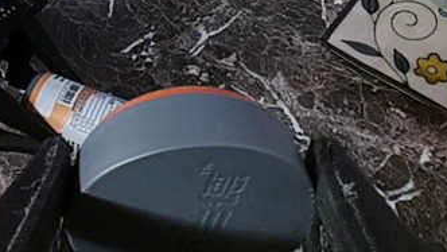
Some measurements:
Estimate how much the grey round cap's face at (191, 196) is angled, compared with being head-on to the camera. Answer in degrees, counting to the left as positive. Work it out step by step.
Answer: Normal (right, down, forward): x=0.16, y=0.55, z=-0.82
Result: -7
